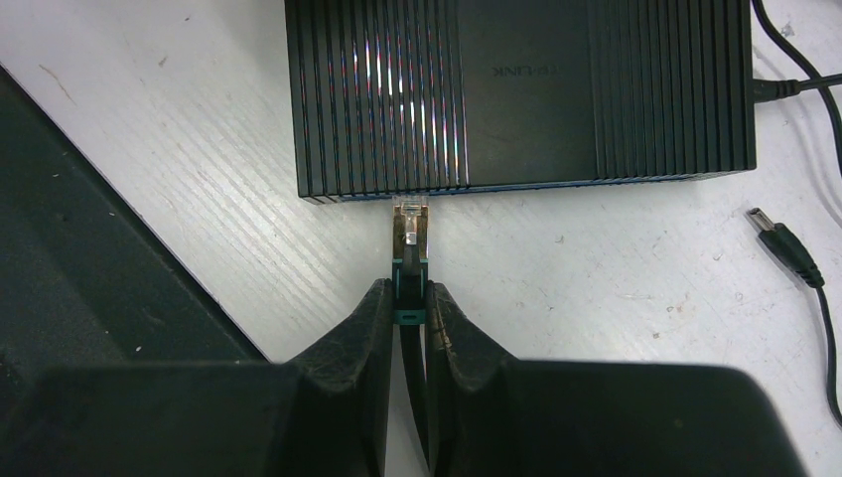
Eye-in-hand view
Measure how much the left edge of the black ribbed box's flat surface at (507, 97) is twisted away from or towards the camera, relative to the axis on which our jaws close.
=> towards by 3°
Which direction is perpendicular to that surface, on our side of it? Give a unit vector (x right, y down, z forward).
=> (0.06, 0.05, -1.00)
